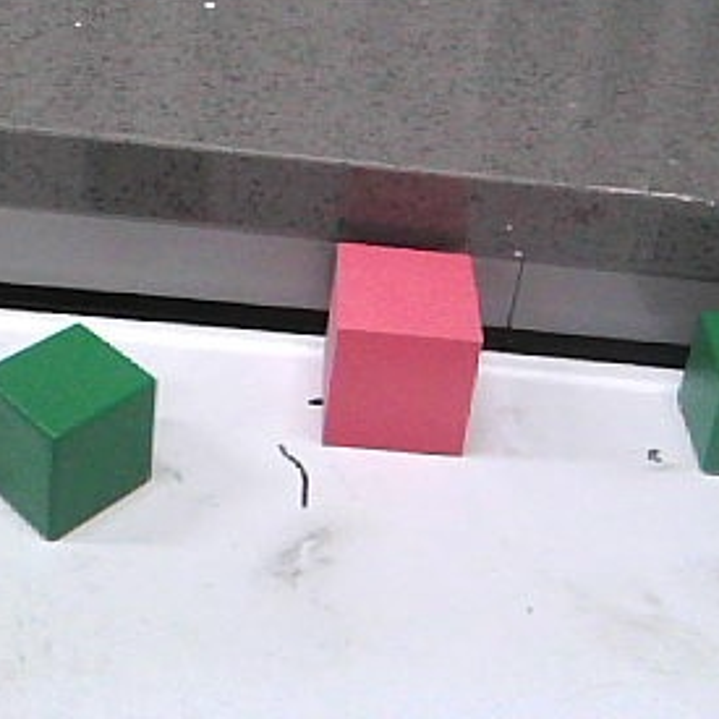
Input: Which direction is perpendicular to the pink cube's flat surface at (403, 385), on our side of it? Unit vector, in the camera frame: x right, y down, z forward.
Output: [-0.02, 0.65, -0.76]
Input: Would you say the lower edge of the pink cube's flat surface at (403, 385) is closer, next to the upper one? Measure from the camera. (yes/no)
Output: no
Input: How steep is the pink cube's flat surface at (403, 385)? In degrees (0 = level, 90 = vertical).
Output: 89 deg
